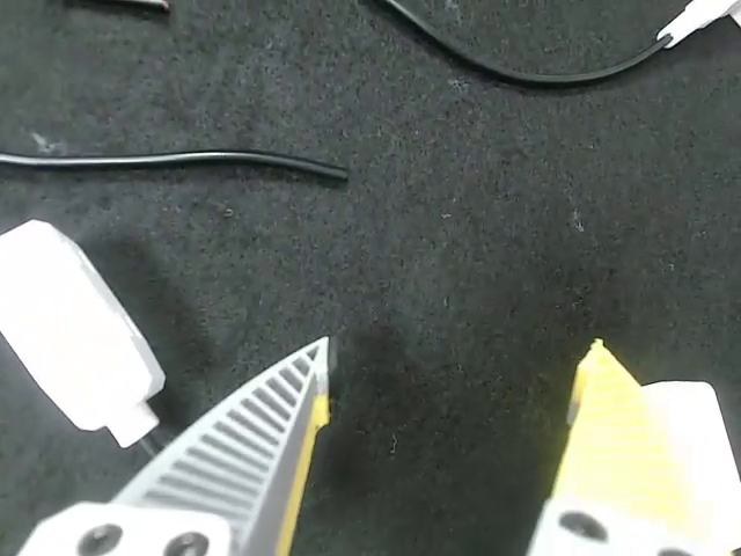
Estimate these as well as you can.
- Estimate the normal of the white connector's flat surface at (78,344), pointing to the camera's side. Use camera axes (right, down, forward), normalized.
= x=0.33, y=-0.17, z=-0.93
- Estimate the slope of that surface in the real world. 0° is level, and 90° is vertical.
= 7°
